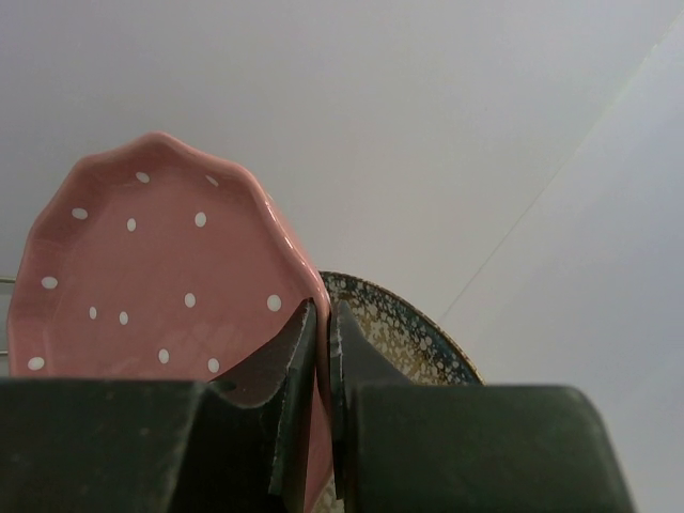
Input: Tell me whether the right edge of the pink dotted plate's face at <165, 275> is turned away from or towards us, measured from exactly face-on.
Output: Towards.
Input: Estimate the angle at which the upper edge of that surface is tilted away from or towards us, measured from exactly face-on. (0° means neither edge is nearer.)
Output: 0°.
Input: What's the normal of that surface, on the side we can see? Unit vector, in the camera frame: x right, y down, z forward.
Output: x=-0.44, y=-0.04, z=-0.90
